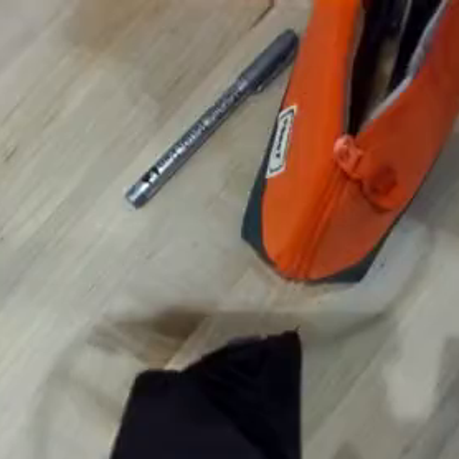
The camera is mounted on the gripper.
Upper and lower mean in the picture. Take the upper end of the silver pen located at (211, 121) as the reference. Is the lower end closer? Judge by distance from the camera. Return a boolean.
True
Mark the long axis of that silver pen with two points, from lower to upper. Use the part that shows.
(129, 203) and (296, 35)
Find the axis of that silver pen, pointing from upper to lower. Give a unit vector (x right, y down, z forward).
x=-0.68, y=0.71, z=-0.15
